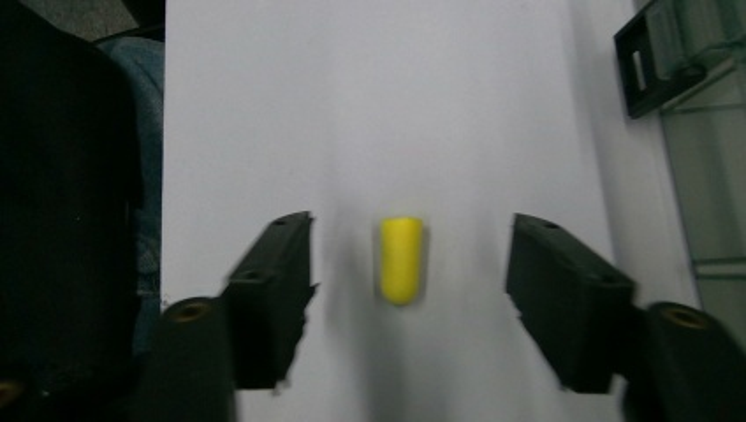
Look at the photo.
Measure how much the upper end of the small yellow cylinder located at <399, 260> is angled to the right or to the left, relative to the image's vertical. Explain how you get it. Ends: upper <400, 216>; lower <399, 305>
Result: 0 deg
